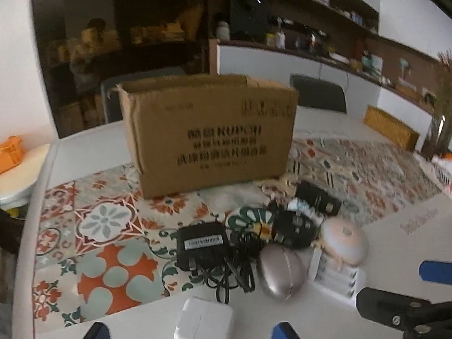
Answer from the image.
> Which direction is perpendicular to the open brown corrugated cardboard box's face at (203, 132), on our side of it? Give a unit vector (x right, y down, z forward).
(0.39, 0.48, -0.78)
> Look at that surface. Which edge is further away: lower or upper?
the lower edge
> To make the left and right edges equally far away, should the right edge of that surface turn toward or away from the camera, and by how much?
turn it 21° toward the camera
